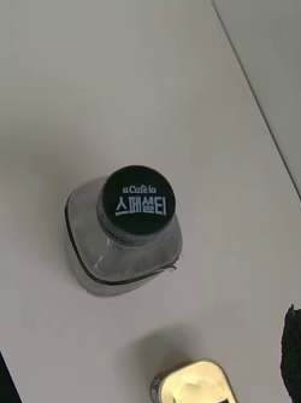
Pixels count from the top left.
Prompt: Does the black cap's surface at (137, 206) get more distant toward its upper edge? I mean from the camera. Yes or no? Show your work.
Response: Normal (right, down, forward): (0.20, -0.30, -0.93)
Result: yes

